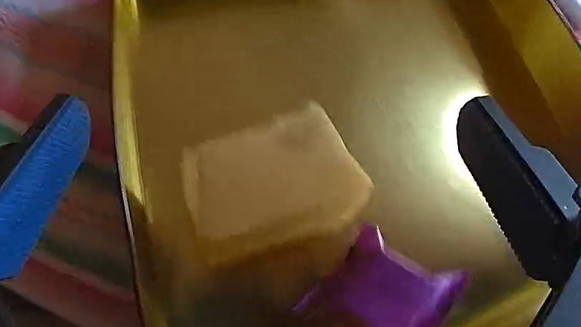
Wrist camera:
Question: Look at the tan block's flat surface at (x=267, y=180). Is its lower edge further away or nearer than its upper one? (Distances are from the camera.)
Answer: nearer

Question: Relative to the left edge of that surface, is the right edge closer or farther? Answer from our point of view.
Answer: farther

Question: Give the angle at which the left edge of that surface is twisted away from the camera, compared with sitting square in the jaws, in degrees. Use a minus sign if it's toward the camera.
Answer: -17

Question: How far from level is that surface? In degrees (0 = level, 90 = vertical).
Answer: 12°

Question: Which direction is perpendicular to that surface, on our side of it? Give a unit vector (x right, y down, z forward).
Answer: [0.33, -0.43, -0.84]

